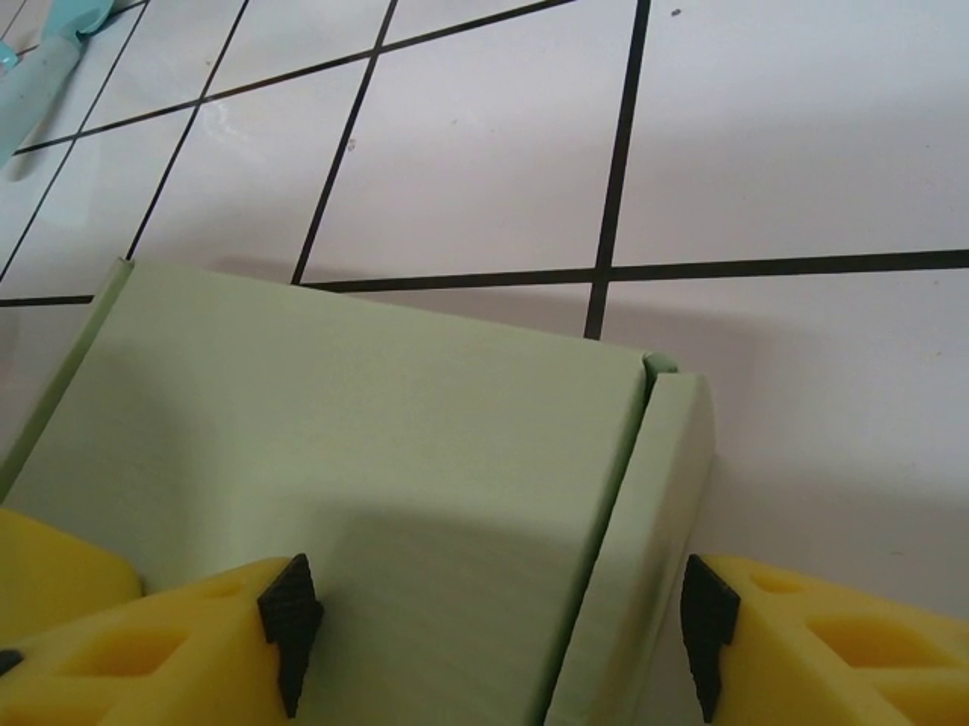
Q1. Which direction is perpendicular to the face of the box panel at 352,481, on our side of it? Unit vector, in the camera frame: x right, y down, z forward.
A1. [-0.39, -0.38, -0.84]

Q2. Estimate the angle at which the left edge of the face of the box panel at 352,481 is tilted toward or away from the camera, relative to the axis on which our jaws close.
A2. Away by 22°.

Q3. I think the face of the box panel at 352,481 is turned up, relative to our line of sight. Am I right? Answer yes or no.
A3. Yes.

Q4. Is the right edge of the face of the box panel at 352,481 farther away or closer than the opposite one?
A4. Closer.

